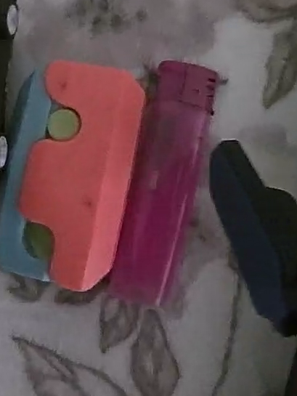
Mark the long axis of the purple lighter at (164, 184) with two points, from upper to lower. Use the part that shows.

(186, 62) and (138, 304)

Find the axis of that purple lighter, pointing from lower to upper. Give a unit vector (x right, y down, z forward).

[0.19, -0.98, -0.02]

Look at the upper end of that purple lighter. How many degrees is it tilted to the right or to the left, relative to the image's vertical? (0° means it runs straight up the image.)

Right by 11 degrees

